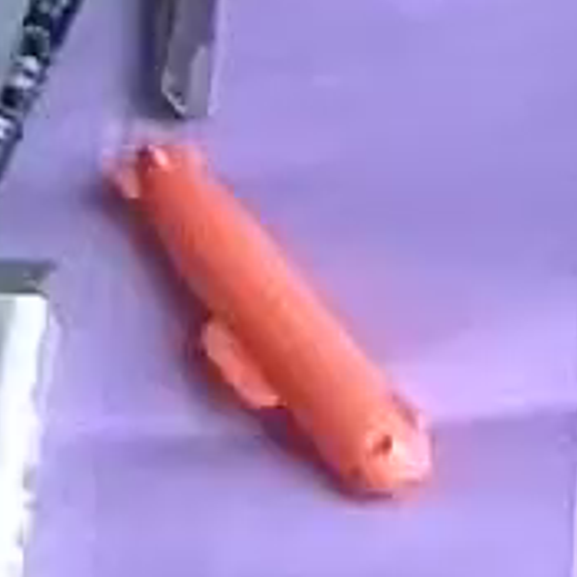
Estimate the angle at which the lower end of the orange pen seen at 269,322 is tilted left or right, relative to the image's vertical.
38 deg right

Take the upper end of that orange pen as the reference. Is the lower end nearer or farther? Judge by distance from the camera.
nearer

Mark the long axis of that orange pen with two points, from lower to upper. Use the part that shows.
409,494 and 134,146

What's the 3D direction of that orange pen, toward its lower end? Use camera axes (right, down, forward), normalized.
(0.53, 0.68, -0.50)

